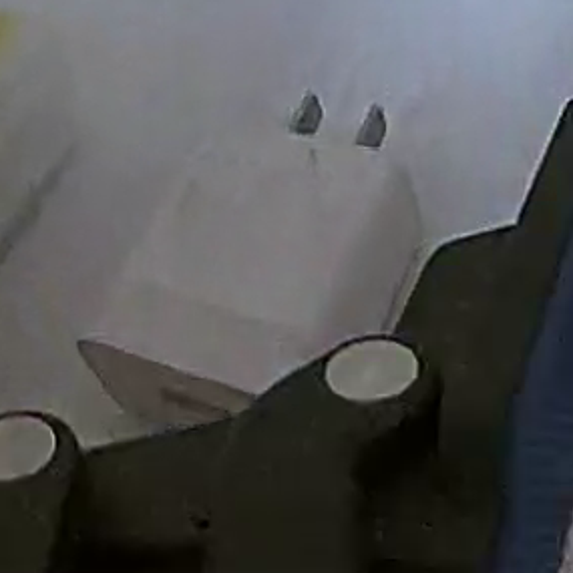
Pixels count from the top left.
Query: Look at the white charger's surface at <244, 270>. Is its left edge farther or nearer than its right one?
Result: Farther
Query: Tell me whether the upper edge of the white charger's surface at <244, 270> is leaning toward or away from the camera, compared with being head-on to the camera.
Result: Away
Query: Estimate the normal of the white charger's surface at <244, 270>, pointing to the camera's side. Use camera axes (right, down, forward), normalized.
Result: x=-0.25, y=-0.61, z=-0.75
